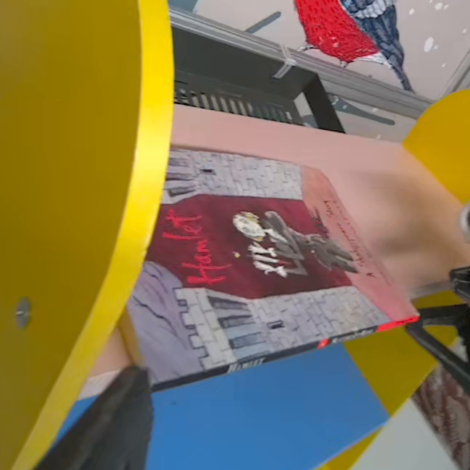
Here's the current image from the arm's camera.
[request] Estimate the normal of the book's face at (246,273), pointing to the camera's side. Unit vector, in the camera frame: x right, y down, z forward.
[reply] x=0.47, y=-0.67, z=-0.58
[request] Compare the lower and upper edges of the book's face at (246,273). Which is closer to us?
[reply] the lower edge
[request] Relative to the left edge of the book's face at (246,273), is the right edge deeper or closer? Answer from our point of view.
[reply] deeper
